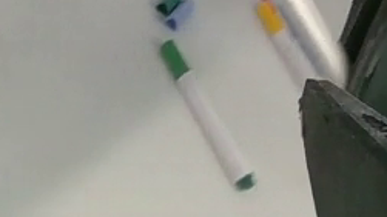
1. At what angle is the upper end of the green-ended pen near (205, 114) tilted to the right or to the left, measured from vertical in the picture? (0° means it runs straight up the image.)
31 degrees left
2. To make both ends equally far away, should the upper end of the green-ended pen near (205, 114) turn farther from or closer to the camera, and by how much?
turn it 21 degrees closer to the camera
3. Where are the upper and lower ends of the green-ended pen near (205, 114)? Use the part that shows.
(163, 43) and (249, 189)
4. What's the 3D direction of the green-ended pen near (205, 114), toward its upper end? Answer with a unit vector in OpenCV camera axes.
x=-0.47, y=-0.81, z=0.36
